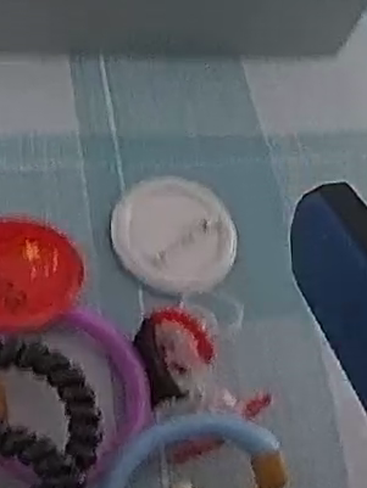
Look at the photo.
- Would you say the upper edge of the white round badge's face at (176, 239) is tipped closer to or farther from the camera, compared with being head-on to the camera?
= farther
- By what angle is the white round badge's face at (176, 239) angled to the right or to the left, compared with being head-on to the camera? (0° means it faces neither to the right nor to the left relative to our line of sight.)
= 21 deg right
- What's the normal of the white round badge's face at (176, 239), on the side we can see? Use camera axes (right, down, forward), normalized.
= x=0.33, y=-0.45, z=-0.83
